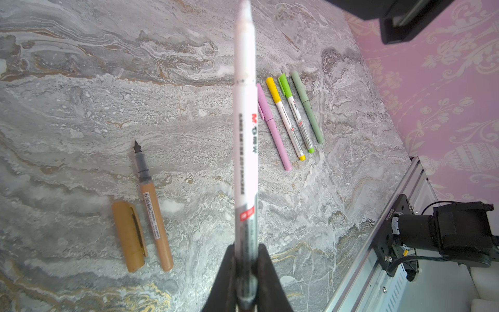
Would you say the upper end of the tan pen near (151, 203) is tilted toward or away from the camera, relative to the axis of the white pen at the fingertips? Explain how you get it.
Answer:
Ends: upper (135, 141); lower (169, 270)
Axis, lower to upper (right, down, forward): [-0.32, -0.94, 0.07]
Other ends: upper (244, 0); lower (245, 309)
Other axis, lower to upper: [0.00, -0.99, -0.12]
Result: away
